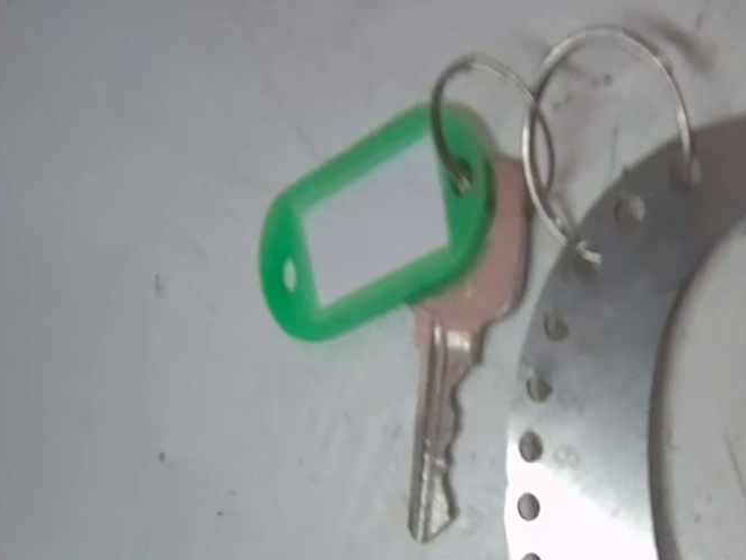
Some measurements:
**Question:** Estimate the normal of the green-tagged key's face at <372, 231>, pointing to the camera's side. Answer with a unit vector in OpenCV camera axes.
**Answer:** x=-0.70, y=-0.18, z=-0.69

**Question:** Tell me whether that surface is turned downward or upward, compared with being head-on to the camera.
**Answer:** upward

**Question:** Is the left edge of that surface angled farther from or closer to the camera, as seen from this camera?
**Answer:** farther from the camera

